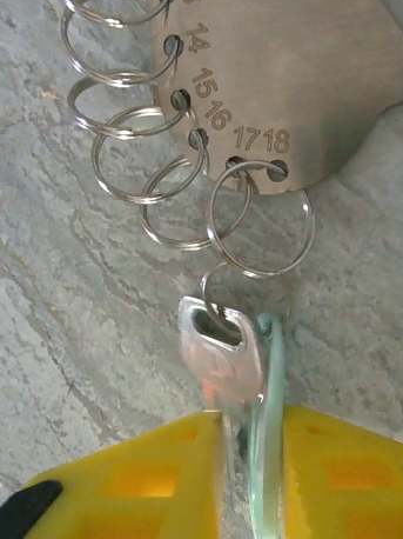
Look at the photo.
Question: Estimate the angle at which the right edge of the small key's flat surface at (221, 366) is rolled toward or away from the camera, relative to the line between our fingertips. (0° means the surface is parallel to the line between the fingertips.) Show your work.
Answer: Normal (right, down, forward): (-0.70, 0.25, -0.67)
Line between the fingertips: (0.99, -0.02, -0.10)
Result: 40° toward

